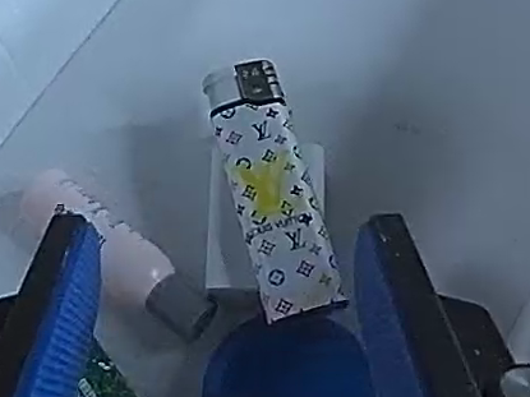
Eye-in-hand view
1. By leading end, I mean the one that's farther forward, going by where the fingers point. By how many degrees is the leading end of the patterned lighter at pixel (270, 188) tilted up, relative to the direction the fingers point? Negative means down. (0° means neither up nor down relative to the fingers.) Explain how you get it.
Ends: upper (234, 64); lower (307, 312)
Axis, lower to upper (right, down, forward): [-0.26, -0.90, 0.36]
Fingers: [-0.05, -0.45, 0.89]
Result: 41
